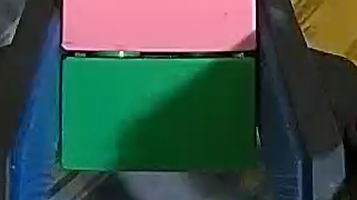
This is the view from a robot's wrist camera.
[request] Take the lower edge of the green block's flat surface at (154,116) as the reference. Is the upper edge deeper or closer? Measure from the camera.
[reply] Closer
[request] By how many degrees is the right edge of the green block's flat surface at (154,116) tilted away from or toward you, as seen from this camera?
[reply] 0°
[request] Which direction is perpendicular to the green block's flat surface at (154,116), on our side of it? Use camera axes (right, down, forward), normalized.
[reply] x=0.03, y=0.37, z=-0.93
